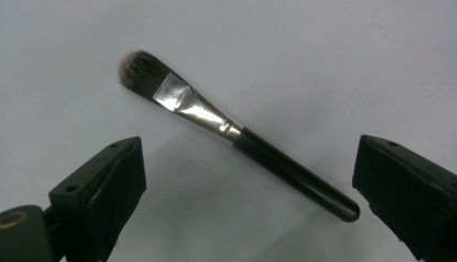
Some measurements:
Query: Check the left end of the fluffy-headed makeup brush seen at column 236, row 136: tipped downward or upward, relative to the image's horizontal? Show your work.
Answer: Ends: left column 122, row 60; right column 358, row 216
Result: up
